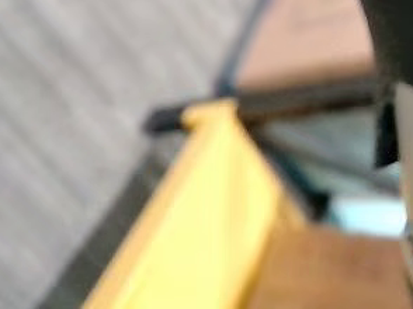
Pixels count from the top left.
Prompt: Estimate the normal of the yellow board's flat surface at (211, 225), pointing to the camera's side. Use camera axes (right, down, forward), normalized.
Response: x=0.66, y=-0.05, z=-0.75

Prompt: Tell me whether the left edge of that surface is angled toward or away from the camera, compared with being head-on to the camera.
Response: toward

